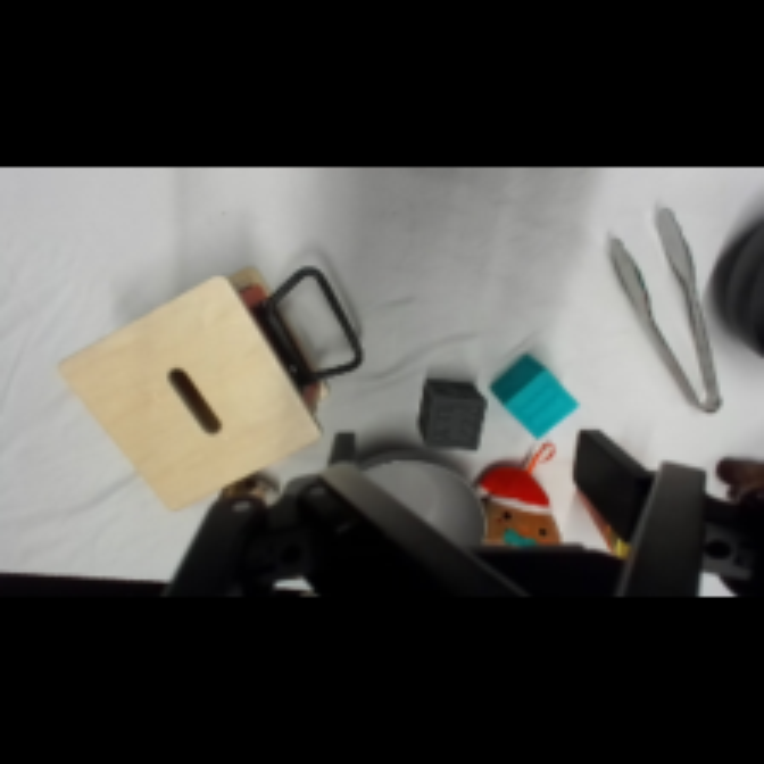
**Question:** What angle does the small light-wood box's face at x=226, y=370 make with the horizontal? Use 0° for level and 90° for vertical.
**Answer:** 2°

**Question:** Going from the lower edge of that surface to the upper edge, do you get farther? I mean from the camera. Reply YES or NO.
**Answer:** NO

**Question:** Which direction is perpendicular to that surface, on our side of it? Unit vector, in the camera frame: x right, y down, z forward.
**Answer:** [0.07, 0.29, -0.95]

